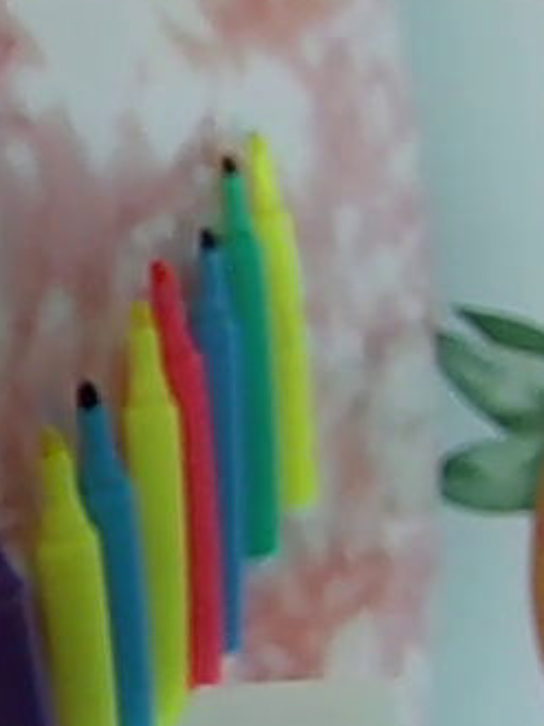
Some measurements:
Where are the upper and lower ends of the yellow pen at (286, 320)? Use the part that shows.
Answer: (259, 134) and (301, 508)
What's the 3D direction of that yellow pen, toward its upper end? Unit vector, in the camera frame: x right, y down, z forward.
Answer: (-0.12, -0.98, -0.14)
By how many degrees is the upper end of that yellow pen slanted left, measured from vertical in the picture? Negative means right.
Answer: 6
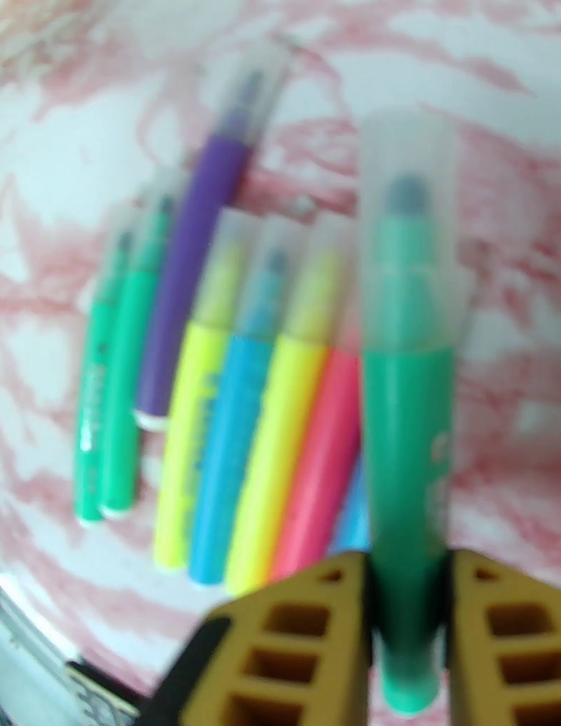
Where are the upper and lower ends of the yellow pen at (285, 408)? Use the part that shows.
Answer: (345, 217) and (241, 597)
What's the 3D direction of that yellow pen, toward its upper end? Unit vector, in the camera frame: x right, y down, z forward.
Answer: (0.27, -0.94, -0.19)
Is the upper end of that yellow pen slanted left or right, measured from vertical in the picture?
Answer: right
